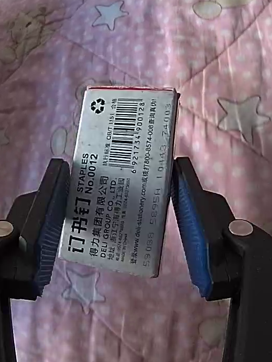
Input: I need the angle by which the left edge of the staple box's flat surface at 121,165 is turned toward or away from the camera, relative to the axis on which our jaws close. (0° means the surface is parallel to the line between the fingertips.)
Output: Away by 19 degrees.
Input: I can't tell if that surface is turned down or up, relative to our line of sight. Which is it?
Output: Up.
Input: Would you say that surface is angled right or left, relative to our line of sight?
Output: Left.
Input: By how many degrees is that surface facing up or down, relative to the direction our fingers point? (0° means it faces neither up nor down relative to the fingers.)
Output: Up by 39 degrees.
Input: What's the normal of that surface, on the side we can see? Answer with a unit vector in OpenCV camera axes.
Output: [-0.27, -0.11, -0.96]
